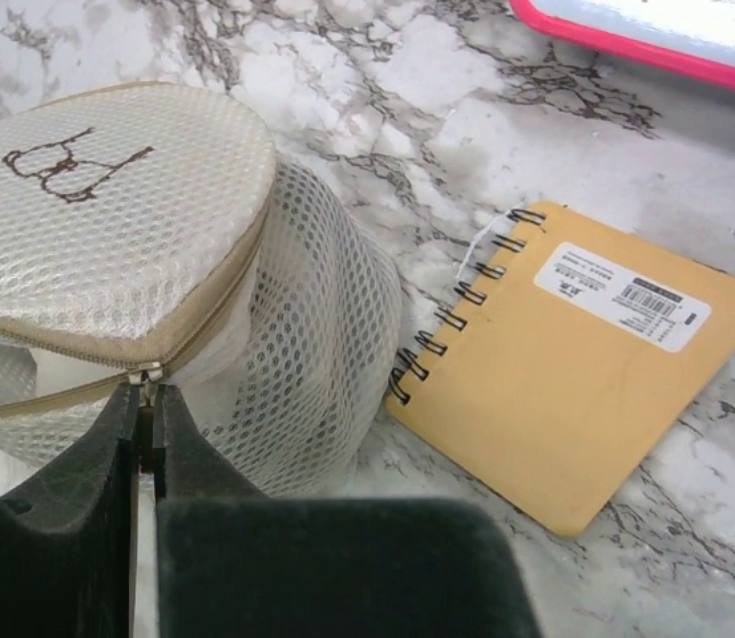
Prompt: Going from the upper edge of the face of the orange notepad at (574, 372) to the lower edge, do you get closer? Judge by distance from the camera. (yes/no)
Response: yes

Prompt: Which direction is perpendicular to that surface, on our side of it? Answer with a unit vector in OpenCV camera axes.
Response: [-0.24, -0.22, -0.94]

